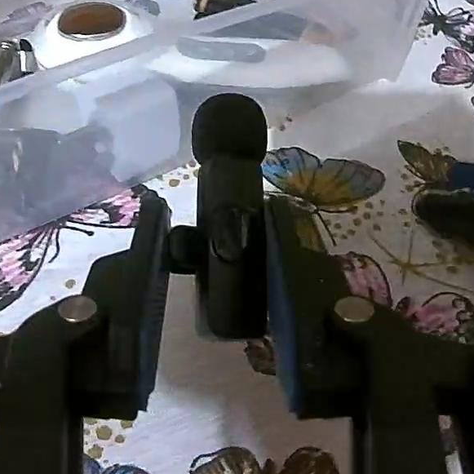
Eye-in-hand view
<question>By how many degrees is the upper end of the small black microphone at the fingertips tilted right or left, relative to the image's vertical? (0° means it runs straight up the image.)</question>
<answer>1 degree left</answer>
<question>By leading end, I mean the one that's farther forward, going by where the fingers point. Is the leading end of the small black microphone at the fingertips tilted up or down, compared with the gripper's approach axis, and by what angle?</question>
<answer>41 degrees up</answer>
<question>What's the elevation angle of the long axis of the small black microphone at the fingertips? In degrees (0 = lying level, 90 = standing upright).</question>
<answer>13 degrees</answer>
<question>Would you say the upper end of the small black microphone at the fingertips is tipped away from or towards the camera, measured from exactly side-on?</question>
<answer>away</answer>
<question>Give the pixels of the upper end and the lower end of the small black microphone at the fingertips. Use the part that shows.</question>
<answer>(229, 94) and (233, 341)</answer>
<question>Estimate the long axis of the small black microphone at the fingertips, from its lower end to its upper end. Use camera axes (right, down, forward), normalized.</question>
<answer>x=-0.02, y=-0.96, z=0.29</answer>
